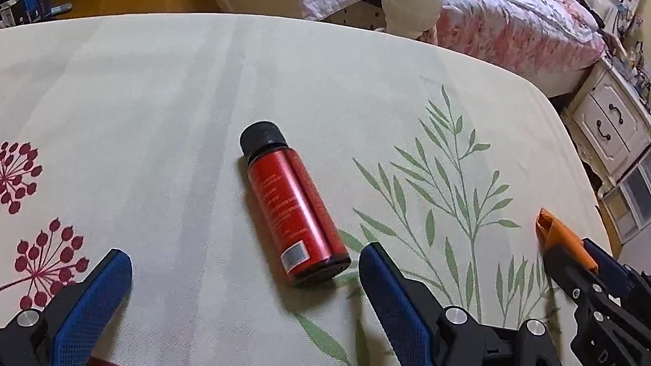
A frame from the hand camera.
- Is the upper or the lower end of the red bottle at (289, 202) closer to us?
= lower
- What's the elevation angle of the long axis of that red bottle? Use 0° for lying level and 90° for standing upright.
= 1 degree
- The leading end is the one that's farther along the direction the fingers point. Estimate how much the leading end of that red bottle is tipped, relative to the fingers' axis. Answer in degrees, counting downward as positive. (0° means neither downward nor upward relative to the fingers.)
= -38
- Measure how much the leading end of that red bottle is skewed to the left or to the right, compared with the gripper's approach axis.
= 19 degrees left
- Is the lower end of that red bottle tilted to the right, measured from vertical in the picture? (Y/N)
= Y
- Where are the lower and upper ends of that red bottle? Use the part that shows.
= (322, 282) and (255, 123)
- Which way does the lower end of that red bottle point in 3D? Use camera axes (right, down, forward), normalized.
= (0.41, 0.80, -0.44)
